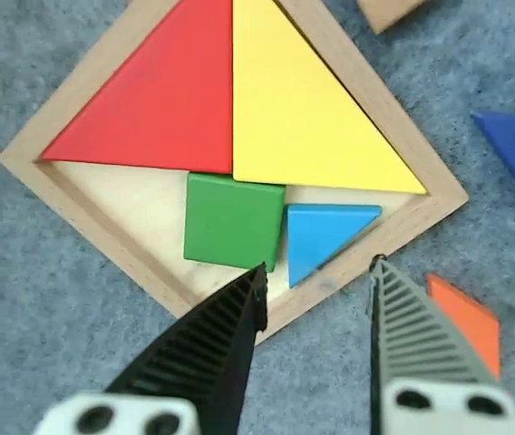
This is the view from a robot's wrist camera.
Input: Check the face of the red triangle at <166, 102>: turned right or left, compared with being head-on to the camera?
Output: Left
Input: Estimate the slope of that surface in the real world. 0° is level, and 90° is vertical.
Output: 1 degree
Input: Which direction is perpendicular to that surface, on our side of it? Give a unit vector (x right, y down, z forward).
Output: x=-0.15, y=0.38, z=-0.91
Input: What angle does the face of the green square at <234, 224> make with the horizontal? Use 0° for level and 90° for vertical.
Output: 1 degree
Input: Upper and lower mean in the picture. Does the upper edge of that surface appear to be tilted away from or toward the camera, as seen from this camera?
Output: Toward
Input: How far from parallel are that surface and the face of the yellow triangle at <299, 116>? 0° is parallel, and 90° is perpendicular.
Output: 1 degree
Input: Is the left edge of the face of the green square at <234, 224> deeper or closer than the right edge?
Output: Deeper
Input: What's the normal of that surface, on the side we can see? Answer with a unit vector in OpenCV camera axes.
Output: x=-0.13, y=0.39, z=-0.91
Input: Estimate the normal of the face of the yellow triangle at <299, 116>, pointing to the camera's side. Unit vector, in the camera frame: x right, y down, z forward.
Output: x=-0.12, y=0.37, z=-0.92
